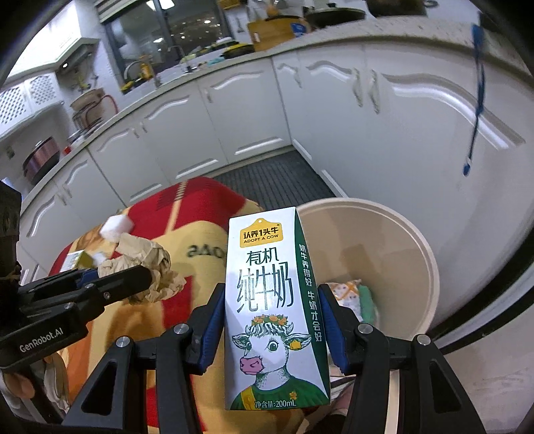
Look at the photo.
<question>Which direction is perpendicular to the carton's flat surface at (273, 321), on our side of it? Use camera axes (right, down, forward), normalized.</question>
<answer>[-0.21, -0.68, -0.71]</answer>
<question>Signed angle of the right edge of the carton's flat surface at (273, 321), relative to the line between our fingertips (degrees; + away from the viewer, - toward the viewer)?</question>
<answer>-12</answer>
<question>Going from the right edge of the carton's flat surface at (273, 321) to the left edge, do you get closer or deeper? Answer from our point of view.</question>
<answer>Deeper.</answer>
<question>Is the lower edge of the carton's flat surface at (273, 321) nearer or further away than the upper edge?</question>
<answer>Nearer.</answer>
